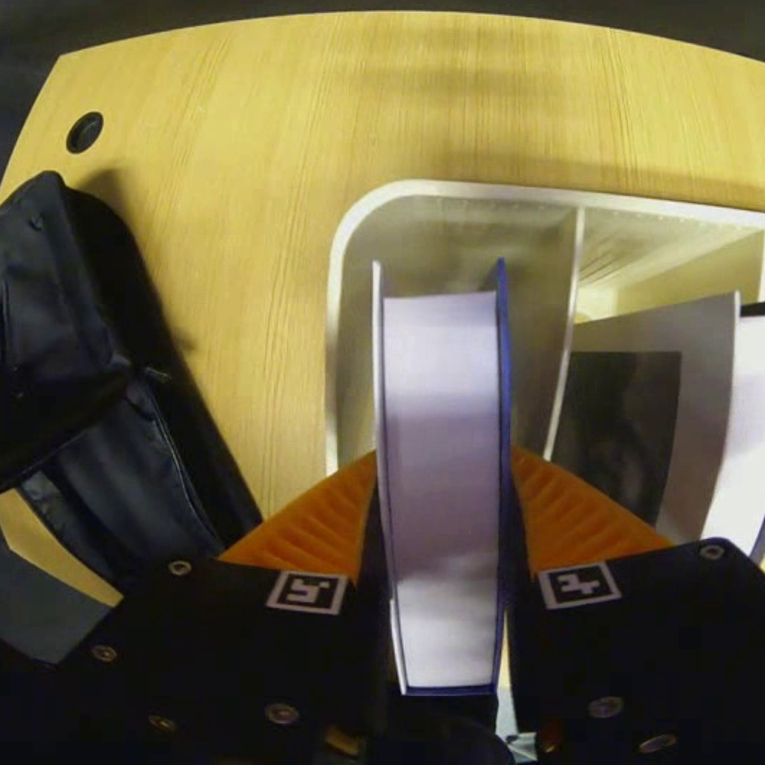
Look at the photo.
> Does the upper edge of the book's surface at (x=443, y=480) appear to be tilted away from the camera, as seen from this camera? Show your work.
Normal (right, down, forward): [-0.17, 0.10, -0.98]
Result: nope
